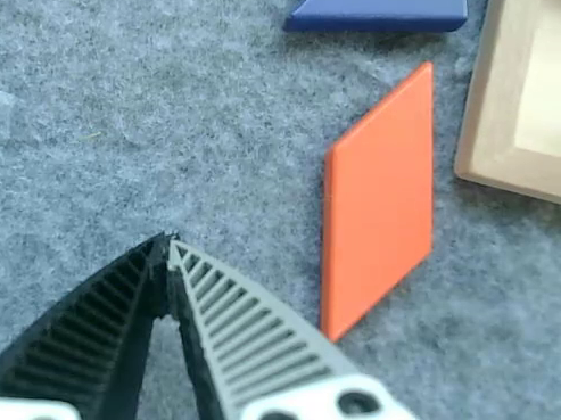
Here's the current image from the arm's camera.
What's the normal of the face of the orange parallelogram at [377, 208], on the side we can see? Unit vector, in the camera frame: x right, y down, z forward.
(0.19, 0.00, -0.98)

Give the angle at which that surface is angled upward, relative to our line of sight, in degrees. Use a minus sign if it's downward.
1

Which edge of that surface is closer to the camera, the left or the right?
the left edge

